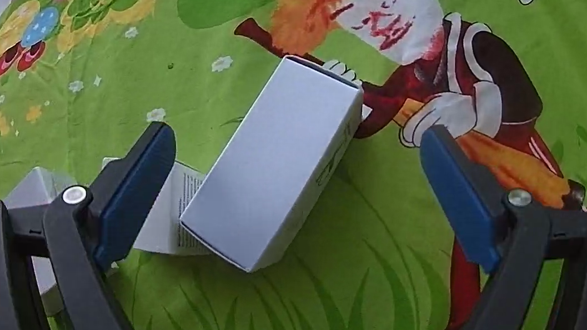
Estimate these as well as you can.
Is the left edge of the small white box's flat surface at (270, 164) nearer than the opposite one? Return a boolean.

false

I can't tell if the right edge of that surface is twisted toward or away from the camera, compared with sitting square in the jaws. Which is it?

toward

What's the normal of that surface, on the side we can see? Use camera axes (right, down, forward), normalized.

[-0.18, -0.17, -0.97]

